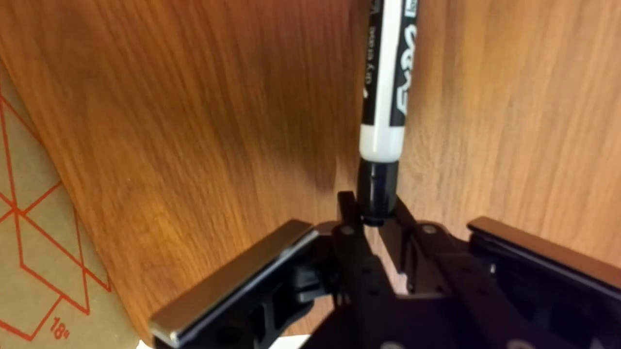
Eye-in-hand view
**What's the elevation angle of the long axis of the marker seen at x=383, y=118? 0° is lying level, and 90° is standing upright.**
3°.

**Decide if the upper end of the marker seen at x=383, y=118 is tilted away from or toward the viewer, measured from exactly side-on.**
Toward.

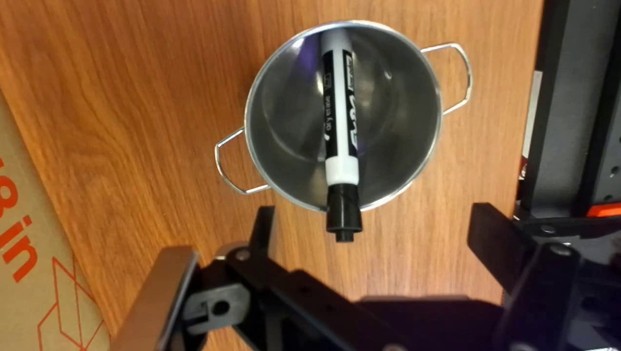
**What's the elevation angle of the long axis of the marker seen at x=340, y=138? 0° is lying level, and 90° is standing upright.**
40°.

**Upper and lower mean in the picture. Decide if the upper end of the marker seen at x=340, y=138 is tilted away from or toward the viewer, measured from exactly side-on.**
Away.

